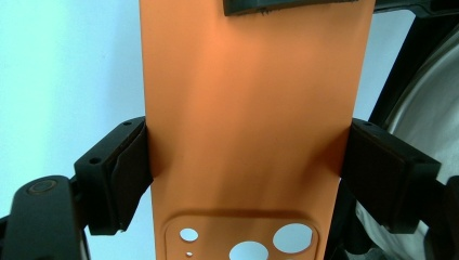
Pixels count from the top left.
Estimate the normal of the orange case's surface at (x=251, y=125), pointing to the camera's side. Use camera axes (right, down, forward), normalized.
(-0.01, 0.30, -0.95)
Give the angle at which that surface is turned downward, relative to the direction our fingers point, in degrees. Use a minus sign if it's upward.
0
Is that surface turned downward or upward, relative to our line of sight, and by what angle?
Downward by 16°.
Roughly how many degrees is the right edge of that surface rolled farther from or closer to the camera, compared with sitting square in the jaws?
0°.
